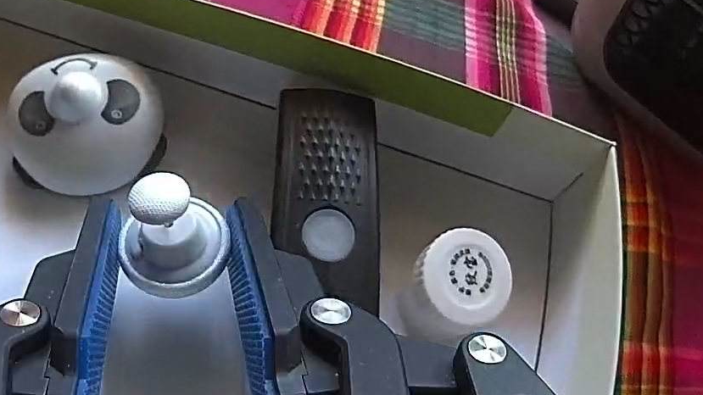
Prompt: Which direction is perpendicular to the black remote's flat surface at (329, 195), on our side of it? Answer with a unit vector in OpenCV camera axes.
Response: (0.26, -0.42, -0.87)

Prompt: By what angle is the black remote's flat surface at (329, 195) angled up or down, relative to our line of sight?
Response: up by 26 degrees

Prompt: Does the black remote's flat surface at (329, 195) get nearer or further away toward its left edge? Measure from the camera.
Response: nearer

